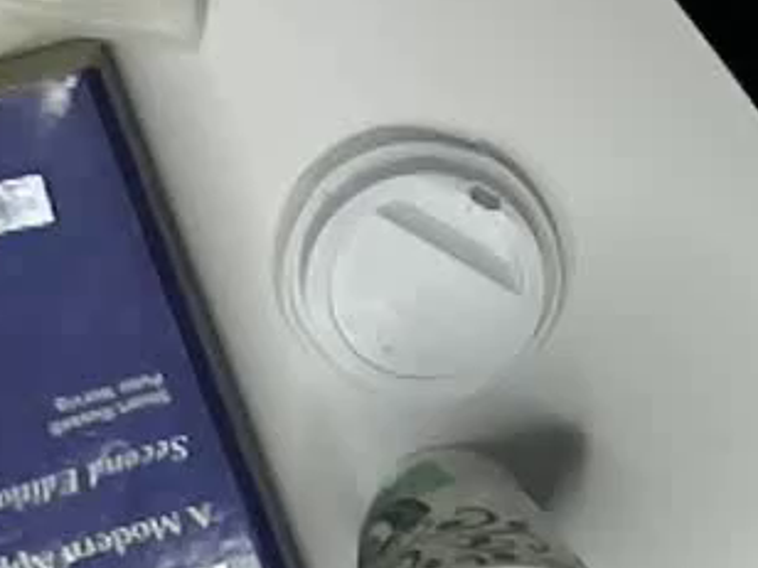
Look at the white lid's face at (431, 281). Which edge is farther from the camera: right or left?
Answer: the right edge
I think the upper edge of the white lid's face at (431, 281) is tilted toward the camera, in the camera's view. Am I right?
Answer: yes
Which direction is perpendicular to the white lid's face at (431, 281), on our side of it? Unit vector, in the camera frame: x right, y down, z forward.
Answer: [0.14, 0.34, -0.93]
